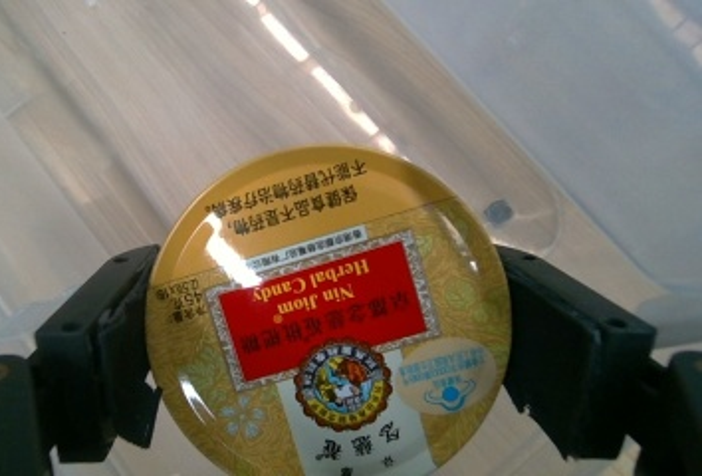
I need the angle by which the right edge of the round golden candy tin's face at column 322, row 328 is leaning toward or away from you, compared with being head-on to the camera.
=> away by 5 deg
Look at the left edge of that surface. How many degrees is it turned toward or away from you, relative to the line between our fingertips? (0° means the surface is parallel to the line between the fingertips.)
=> away by 1 deg
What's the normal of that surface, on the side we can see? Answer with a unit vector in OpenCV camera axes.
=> [0.15, 0.02, -0.99]
